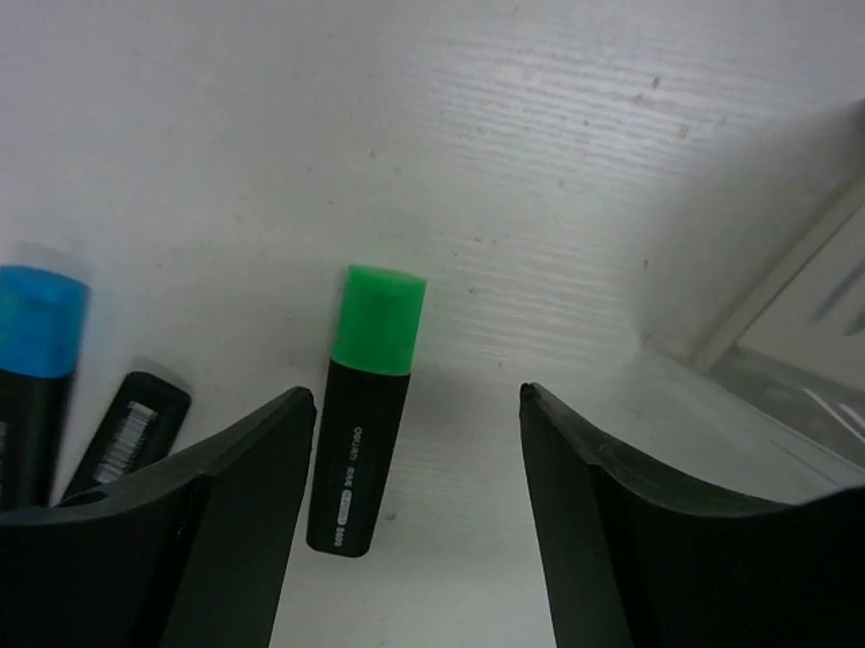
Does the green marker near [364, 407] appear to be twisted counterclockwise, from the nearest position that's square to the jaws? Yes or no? No.
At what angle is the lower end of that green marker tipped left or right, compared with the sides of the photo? Left by 11 degrees.
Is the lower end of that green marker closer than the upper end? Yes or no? No.
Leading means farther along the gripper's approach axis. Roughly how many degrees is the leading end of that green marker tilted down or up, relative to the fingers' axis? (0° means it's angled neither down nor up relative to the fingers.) Up by 52 degrees.
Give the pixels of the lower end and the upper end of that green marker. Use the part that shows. [335, 555] and [391, 270]
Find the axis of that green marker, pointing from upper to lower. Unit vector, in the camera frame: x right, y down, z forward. x=-0.21, y=0.96, z=0.19
